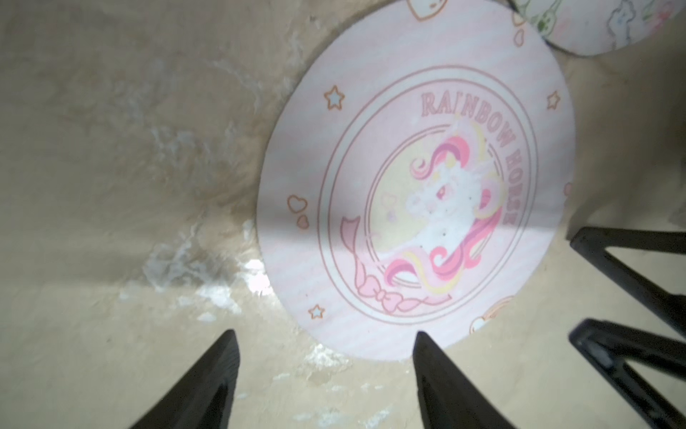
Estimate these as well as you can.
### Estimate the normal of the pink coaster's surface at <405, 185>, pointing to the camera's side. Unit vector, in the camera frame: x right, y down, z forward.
x=0.26, y=0.33, z=-0.91

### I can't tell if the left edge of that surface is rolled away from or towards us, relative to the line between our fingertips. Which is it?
Towards us.

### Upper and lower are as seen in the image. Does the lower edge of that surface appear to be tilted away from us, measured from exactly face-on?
Yes.

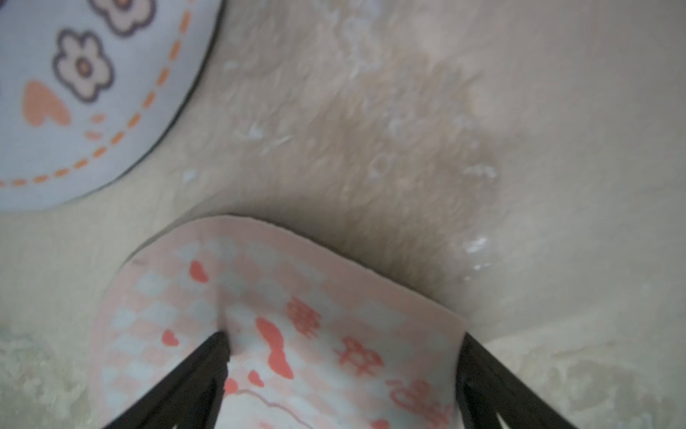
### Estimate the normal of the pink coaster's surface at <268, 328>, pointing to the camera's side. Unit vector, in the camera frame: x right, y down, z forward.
x=-0.11, y=0.25, z=-0.96

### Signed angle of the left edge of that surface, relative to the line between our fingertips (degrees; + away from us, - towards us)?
7

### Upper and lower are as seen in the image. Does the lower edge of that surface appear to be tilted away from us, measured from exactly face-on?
Yes.

